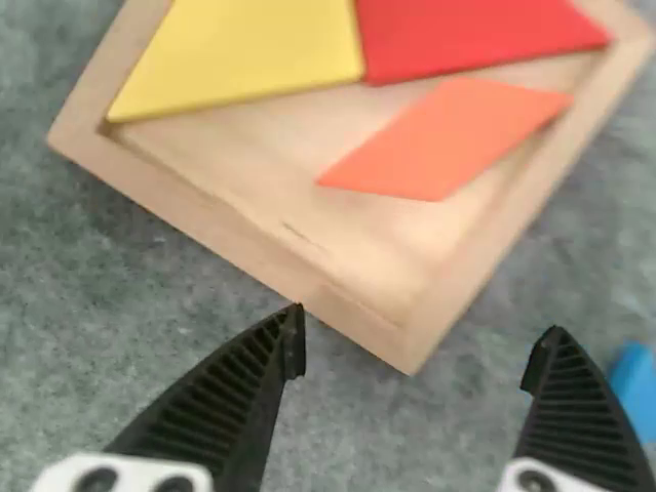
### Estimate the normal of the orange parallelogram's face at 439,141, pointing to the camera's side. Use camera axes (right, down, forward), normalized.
(0.00, 0.23, -0.97)

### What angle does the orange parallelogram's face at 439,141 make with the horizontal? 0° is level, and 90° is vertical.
5°

